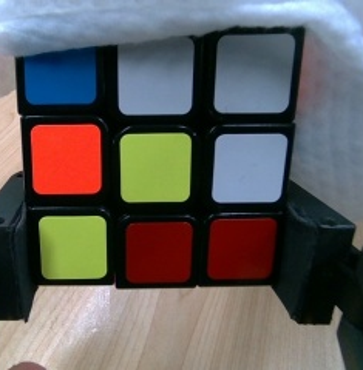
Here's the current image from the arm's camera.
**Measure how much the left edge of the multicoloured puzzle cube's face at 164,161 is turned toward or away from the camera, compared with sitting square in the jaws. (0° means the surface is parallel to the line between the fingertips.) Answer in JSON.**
{"direction": "away", "degrees": 1}

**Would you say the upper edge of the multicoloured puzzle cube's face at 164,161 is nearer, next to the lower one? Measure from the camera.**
Yes.

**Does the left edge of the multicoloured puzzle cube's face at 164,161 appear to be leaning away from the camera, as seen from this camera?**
No.

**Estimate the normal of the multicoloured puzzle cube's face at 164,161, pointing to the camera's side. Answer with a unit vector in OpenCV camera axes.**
x=0.19, y=0.23, z=-0.96

